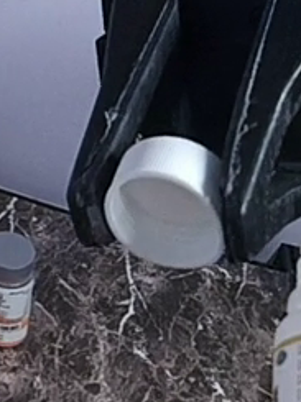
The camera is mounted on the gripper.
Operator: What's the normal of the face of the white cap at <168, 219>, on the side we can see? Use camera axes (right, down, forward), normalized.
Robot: (-0.35, 0.66, -0.67)
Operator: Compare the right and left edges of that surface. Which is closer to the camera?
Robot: right
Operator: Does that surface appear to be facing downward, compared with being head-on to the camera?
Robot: yes
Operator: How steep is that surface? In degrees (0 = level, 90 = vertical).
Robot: 73 degrees
